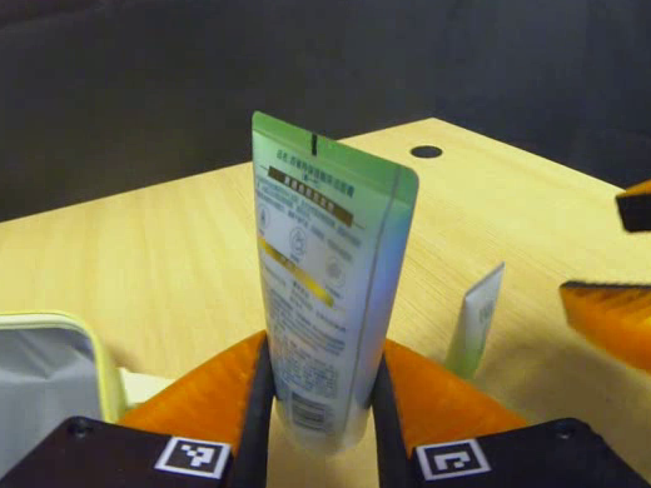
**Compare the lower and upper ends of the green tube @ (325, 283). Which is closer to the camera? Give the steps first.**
Ends: upper (325, 111); lower (325, 452)
Axis, lower to upper (right, down, forward): x=0.00, y=-0.88, z=-0.47
Result: the upper end

